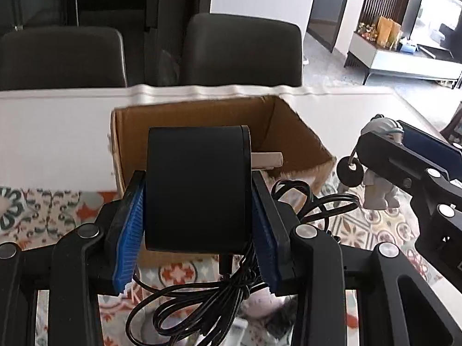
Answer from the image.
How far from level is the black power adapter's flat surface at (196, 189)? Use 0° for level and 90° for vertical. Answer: 37 degrees.
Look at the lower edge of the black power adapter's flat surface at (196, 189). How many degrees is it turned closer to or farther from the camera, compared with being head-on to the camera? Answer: Closer to the camera by 1 degree.
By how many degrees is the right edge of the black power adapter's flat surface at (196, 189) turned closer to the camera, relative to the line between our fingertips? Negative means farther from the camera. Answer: 3
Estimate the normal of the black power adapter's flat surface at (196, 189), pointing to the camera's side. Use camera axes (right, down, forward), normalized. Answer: x=0.09, y=-0.08, z=-0.99
